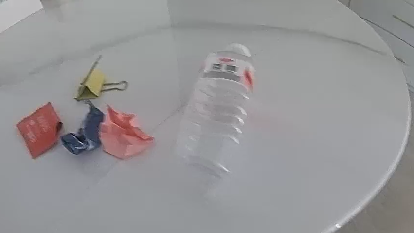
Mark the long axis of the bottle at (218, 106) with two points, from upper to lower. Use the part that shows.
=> (233, 42) and (202, 171)
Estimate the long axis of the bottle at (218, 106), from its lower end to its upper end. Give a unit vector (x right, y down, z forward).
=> x=0.20, y=-0.71, z=0.68
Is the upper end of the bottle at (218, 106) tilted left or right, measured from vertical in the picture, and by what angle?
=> 14 degrees right
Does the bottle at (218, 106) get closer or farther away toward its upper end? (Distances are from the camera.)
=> farther away
